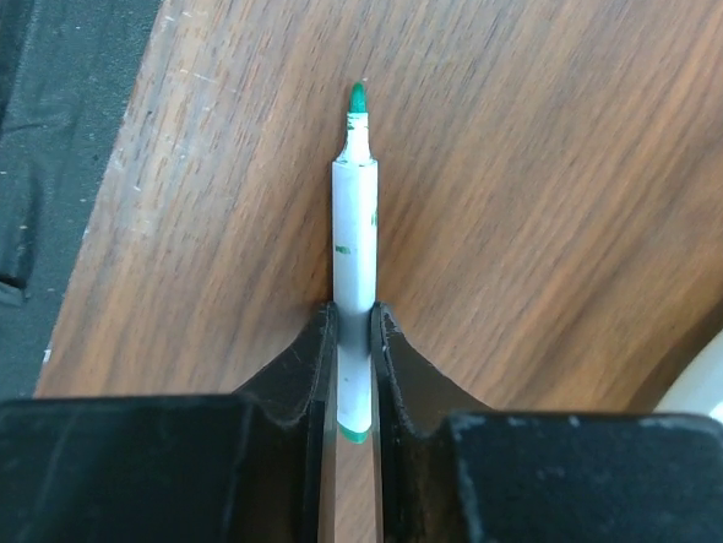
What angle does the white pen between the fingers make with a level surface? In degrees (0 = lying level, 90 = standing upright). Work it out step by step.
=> Ends: upper [355, 83]; lower [355, 441]
Axis, lower to upper (right, down, forward): [0.00, -0.95, -0.32]
Up: [0.14, 0.40, -0.91]
Result: 5 deg
